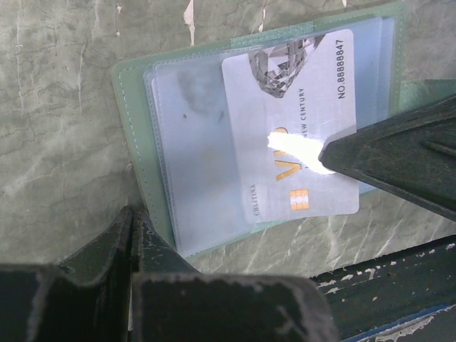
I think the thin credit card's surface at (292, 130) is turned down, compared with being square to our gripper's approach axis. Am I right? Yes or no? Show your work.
Normal (right, down, forward): (0.08, 0.23, -0.97)
Fingers: (-0.15, -0.77, 0.63)
Result: No.
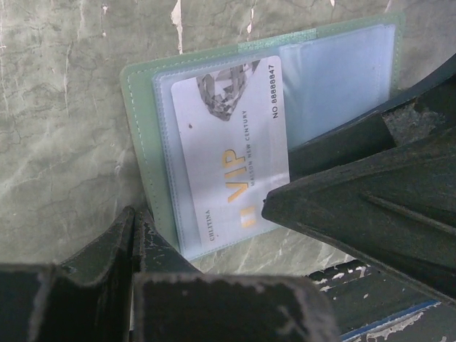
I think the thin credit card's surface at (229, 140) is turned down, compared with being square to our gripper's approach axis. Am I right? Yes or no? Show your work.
Normal (right, down, forward): (0.46, 0.24, -0.86)
Fingers: (-0.15, -0.77, 0.63)
Result: No.
